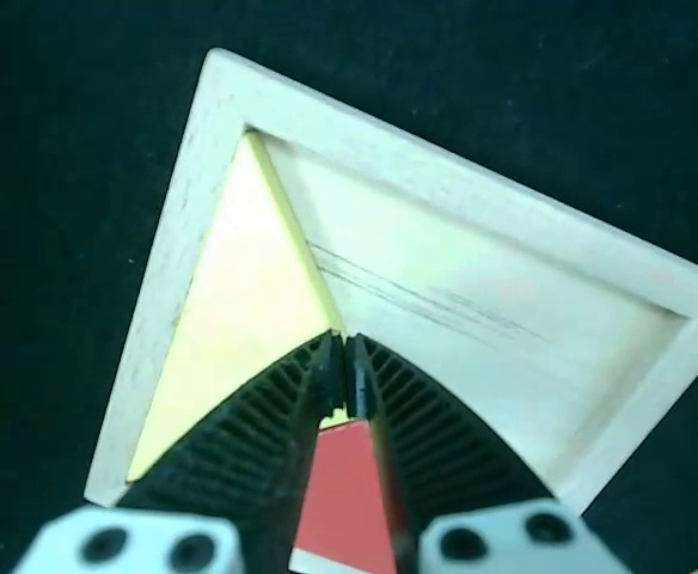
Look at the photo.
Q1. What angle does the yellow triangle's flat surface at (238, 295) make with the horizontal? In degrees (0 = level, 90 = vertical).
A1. 3°

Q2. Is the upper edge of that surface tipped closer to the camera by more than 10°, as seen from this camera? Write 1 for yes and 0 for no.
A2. 1

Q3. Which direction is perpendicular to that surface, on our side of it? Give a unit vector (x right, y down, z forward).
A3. x=-0.04, y=0.47, z=-0.88

